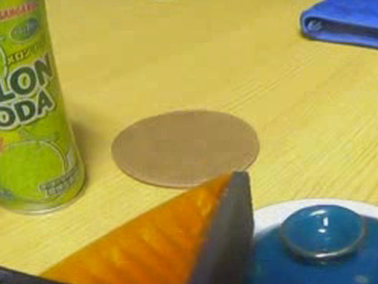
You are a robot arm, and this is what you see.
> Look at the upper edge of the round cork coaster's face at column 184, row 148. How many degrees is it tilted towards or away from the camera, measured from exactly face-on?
away by 56°
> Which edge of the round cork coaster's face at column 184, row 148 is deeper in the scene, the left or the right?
left
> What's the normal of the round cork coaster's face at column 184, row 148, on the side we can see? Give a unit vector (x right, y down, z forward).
x=-0.10, y=-0.83, z=-0.54
